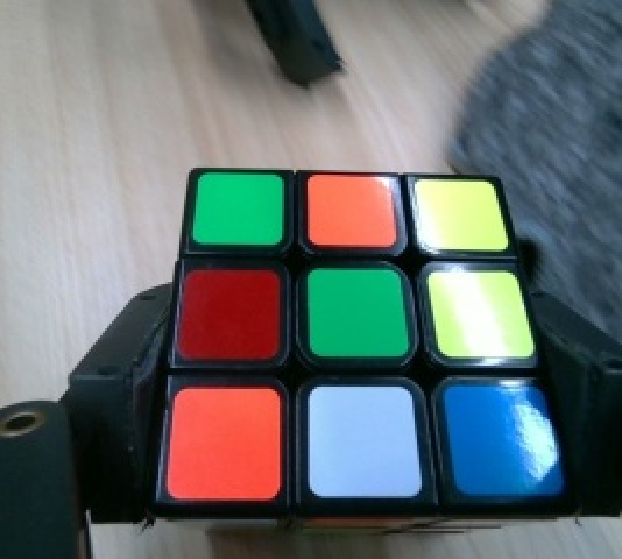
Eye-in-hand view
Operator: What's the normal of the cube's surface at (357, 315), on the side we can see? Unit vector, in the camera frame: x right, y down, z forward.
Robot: x=0.05, y=-0.51, z=-0.86
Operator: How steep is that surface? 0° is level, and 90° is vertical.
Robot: 2 degrees
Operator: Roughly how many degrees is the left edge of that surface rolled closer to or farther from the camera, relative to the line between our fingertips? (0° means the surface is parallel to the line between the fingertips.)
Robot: 1 degree closer
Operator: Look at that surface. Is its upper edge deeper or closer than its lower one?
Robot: deeper
